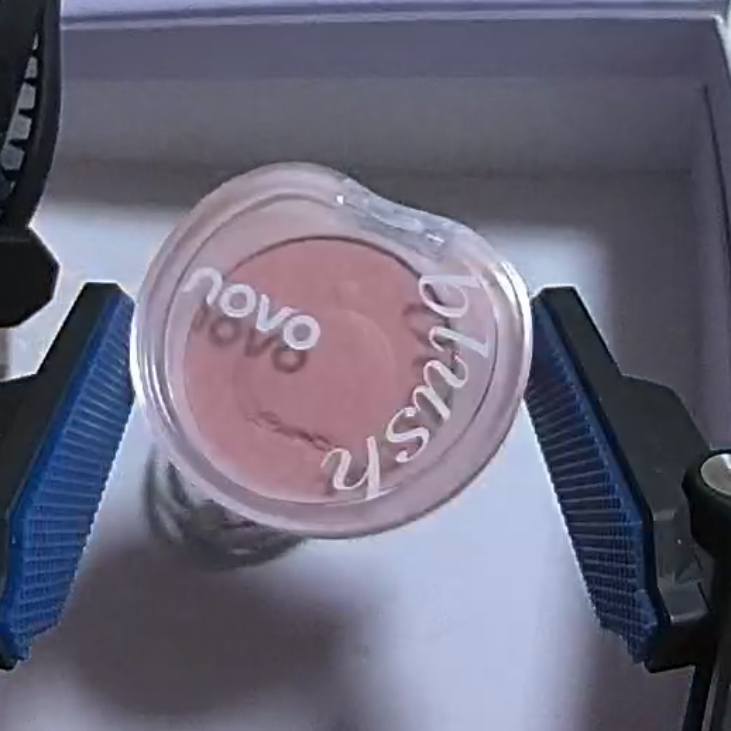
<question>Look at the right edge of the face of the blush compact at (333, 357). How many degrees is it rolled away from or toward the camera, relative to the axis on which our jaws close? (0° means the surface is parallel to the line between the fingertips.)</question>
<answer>toward the camera by 10 degrees</answer>
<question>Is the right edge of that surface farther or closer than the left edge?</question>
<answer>closer</answer>
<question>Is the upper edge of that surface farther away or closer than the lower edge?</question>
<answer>farther away</answer>
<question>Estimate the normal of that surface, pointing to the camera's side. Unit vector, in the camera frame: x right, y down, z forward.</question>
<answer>(-0.14, -0.26, -0.96)</answer>
